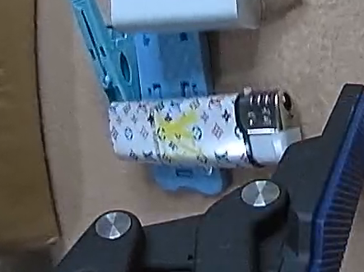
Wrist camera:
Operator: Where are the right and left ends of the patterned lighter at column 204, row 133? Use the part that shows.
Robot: column 299, row 123 and column 110, row 139
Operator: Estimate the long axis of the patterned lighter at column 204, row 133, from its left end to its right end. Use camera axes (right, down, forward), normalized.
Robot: (0.72, -0.08, -0.69)
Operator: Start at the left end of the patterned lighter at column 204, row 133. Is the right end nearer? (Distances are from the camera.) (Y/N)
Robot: Y
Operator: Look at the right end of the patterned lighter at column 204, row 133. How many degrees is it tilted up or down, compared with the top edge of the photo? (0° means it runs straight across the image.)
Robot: 5 degrees up
